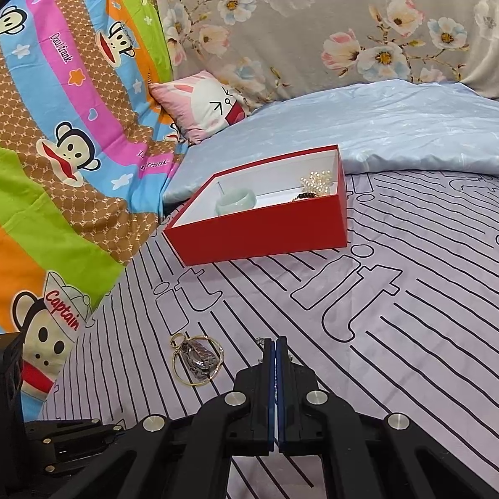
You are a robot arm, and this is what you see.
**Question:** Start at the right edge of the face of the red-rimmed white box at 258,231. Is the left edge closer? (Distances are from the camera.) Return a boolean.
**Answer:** false

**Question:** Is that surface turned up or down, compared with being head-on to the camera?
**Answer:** down

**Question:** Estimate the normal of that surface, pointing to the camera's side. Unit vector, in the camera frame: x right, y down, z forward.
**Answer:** [-0.26, 0.65, -0.71]

